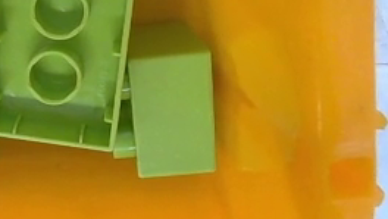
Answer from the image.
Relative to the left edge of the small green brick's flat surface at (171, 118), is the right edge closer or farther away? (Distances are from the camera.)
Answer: farther away
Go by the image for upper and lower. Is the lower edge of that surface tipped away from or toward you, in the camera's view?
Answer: away
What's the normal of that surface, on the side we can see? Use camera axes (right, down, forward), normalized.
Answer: (0.20, 0.36, -0.91)
